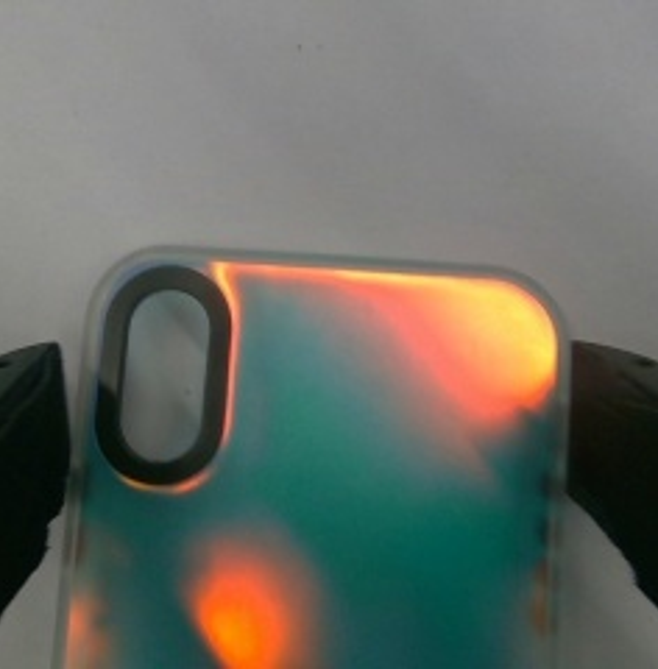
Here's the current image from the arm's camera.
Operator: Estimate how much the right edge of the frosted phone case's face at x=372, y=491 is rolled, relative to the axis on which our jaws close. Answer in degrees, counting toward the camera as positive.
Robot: 2
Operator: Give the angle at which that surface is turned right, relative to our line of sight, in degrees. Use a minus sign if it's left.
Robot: 10
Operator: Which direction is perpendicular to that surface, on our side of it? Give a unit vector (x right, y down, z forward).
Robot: (0.10, -0.08, -0.99)
